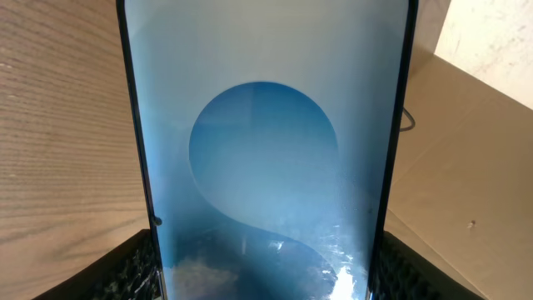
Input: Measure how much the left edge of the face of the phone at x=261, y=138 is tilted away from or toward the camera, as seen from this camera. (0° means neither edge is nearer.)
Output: away from the camera by 3°
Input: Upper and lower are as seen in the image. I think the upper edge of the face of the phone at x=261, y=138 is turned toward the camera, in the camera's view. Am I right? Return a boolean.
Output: true
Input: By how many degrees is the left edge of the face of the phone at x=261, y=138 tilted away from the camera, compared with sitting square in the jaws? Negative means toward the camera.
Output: 1
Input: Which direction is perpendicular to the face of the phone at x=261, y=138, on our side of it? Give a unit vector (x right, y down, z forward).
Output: x=-0.03, y=0.31, z=-0.95
